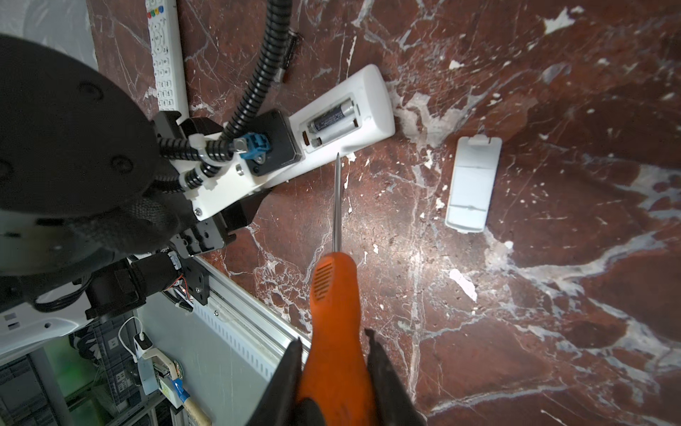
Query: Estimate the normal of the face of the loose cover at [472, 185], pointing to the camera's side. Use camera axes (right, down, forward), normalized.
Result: x=-0.54, y=0.23, z=-0.81
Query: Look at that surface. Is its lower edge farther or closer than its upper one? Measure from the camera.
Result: farther
